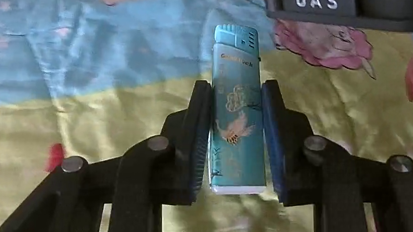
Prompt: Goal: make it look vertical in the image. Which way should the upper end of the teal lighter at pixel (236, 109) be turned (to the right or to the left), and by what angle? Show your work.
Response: Ends: upper (234, 24); lower (238, 194)
Result: Turn it 1° right.

